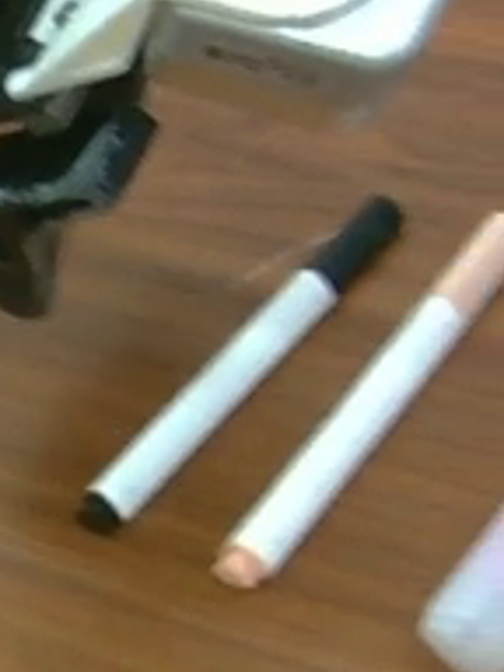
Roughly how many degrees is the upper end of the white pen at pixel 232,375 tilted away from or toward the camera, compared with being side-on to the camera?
27 degrees away

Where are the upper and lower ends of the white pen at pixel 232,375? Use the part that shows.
398,204 and 85,526

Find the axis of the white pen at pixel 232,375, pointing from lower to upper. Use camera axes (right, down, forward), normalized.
[0.57, -0.67, 0.47]

